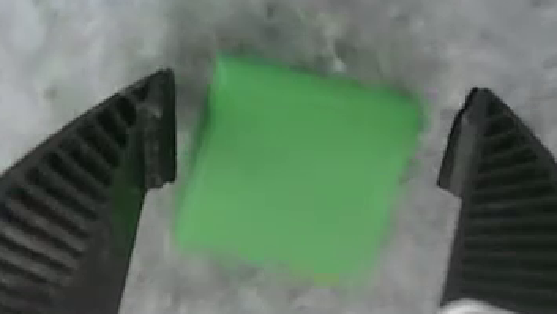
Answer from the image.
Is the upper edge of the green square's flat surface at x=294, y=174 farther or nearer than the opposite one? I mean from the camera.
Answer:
nearer
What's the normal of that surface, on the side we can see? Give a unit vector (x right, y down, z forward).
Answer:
(0.10, 0.50, -0.86)
